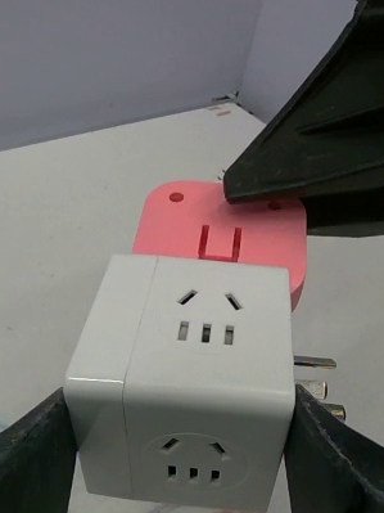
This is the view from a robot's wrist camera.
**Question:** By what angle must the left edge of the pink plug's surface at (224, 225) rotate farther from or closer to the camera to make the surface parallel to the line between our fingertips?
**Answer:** 0°.

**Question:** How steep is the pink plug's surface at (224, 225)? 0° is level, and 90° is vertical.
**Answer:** 14°.

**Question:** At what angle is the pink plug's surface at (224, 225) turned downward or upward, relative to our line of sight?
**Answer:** 45° upward.

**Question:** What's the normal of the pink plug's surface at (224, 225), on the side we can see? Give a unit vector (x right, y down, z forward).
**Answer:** (-0.02, -0.66, -0.75)

